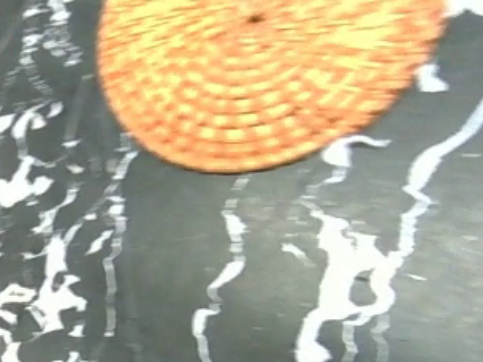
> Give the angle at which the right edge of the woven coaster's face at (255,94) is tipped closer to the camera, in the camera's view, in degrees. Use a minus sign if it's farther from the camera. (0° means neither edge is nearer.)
7
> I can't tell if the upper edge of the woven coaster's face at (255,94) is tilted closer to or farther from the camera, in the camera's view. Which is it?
farther from the camera
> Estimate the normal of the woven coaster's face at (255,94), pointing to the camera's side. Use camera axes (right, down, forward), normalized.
[-0.12, -0.16, -0.98]
